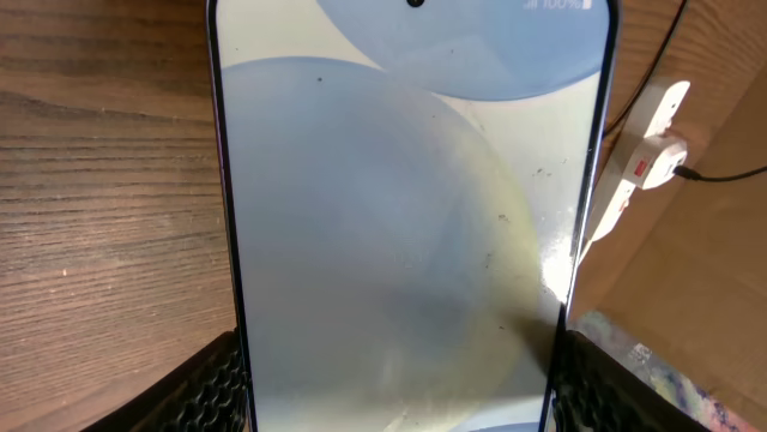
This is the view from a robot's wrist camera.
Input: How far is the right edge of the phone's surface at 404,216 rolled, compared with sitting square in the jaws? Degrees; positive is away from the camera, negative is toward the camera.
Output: 2
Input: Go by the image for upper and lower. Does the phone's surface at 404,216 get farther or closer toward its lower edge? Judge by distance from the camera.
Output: Farther
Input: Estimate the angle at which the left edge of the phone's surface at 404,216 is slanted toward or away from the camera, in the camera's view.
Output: Toward by 5°
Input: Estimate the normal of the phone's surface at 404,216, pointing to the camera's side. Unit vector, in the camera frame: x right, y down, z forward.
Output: [0.03, 0.30, -0.95]
